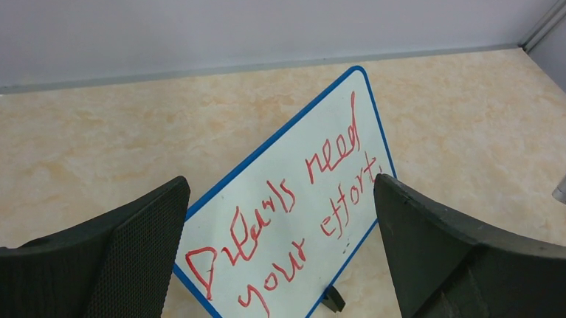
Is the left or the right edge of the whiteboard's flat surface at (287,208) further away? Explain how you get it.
Normal (right, down, forward): (0.66, 0.15, -0.74)
Result: the right edge
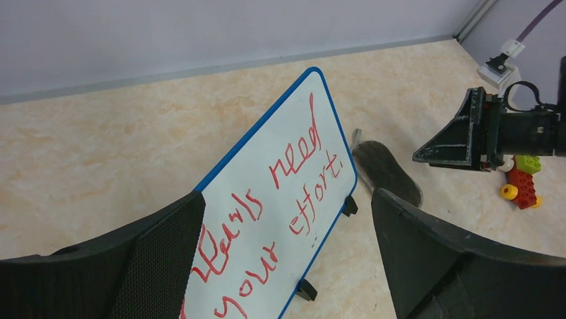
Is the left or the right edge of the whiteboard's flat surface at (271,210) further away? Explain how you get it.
Normal (right, down, forward): (0.75, 0.12, -0.65)
Result: the right edge
